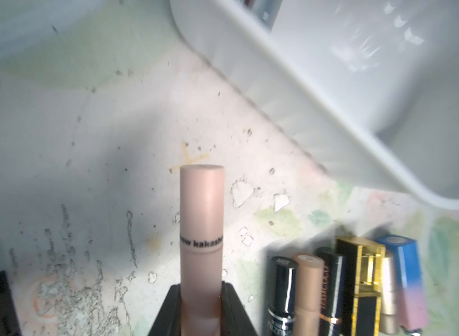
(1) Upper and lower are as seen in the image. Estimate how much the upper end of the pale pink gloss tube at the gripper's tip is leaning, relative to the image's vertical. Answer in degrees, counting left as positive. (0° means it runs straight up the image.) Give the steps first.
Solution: Ends: upper (201, 164); lower (202, 335)
Result: 0
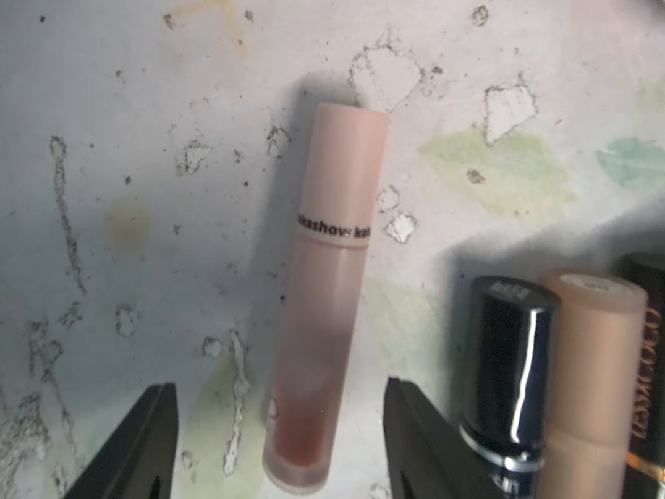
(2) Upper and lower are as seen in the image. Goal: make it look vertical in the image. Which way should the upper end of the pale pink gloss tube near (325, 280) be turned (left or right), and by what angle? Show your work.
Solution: Ends: upper (353, 107); lower (290, 492)
Result: turn it 9° left
